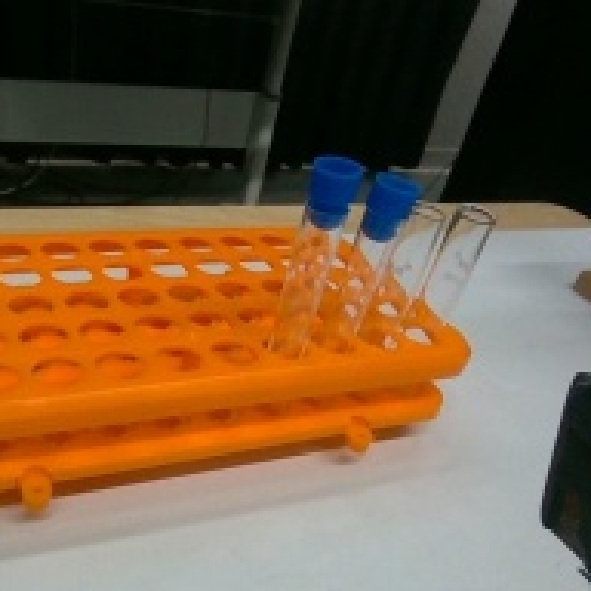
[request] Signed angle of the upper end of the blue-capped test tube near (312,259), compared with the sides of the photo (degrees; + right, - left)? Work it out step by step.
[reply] Ends: upper (340,157); lower (284,356)
Result: 16
